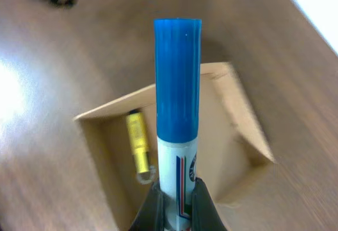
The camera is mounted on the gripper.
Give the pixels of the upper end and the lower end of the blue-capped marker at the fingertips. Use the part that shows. (176, 18) and (178, 230)
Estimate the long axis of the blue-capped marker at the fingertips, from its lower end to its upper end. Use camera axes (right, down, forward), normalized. [-0.02, -0.95, -0.30]
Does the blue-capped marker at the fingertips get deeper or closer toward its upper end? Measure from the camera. Closer.
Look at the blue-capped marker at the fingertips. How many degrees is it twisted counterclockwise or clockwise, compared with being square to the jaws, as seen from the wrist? Counterclockwise by 1 degree.
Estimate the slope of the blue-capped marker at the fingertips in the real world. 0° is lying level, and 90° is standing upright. 24 degrees.
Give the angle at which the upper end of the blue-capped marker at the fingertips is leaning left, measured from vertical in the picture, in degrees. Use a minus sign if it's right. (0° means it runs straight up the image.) 1
